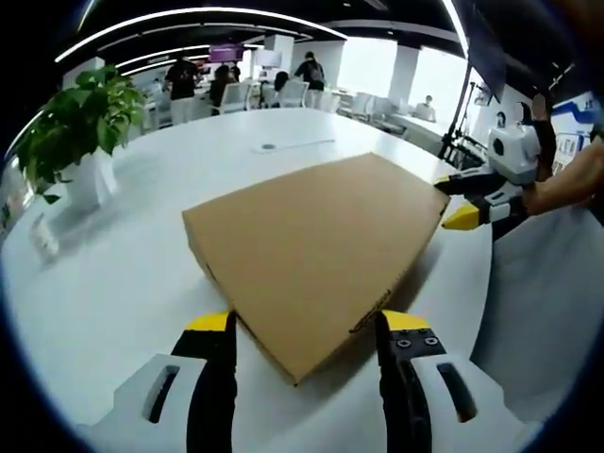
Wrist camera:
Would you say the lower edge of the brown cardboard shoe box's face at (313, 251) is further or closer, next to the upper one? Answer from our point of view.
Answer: Closer.
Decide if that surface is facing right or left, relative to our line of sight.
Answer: Right.
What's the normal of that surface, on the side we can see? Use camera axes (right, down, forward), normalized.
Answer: [0.13, -0.71, -0.69]
